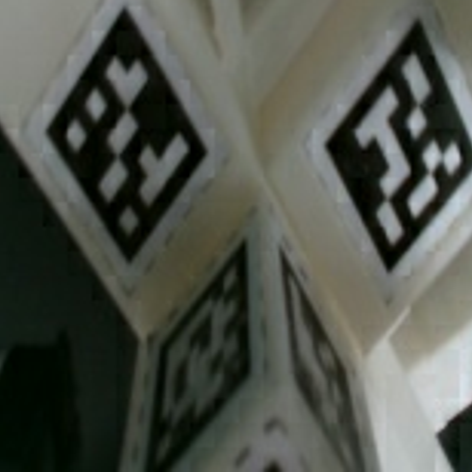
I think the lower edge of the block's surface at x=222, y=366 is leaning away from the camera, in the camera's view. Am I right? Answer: no
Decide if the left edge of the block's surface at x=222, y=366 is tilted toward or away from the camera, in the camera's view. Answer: away
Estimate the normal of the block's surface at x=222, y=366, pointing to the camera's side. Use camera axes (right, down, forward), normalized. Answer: [-0.61, -0.69, -0.39]
